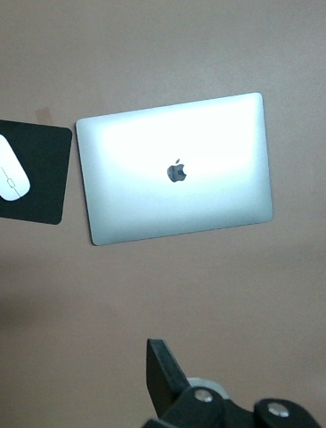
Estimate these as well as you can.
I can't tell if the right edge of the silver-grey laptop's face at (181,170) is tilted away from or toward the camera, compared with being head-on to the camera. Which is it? Away from the camera
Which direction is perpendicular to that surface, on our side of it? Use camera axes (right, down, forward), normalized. [0.23, 0.09, -0.97]
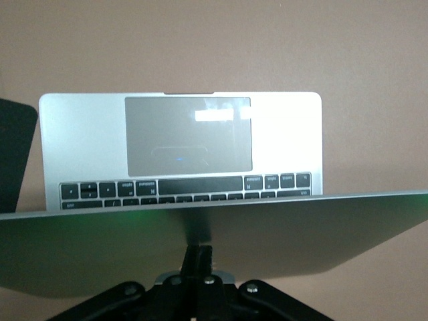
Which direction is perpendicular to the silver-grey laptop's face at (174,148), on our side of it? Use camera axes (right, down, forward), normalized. [0.12, 0.01, -0.99]
